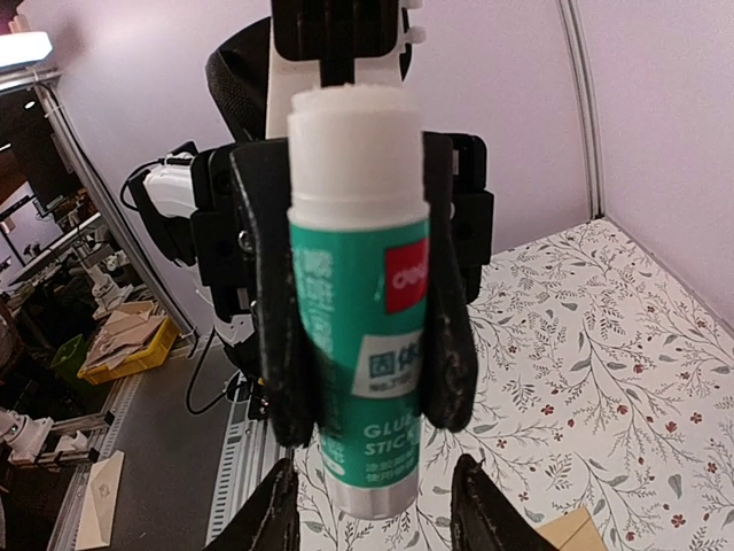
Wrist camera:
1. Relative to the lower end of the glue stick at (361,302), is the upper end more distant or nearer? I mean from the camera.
nearer
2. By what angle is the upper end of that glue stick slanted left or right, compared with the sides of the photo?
3 degrees left
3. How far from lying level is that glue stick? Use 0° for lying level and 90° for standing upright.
69 degrees
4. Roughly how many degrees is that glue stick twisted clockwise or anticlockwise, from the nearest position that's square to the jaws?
1 degree anticlockwise
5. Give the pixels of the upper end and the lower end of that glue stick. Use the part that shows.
(350,85) and (374,519)
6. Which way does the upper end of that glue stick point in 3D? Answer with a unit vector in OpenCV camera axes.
(-0.05, -0.94, -0.34)
